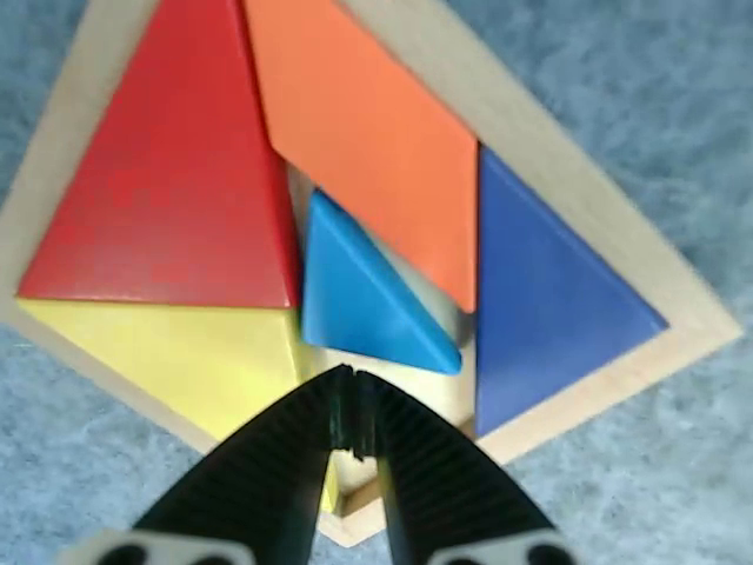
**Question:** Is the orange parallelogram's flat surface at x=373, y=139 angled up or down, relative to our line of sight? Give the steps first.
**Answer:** Normal (right, down, forward): [-0.16, 0.49, -0.86]
Result: down

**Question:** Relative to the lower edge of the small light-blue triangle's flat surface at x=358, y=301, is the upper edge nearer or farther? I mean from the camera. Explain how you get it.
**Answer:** Normal (right, down, forward): [-0.20, 0.52, -0.83]
Result: nearer

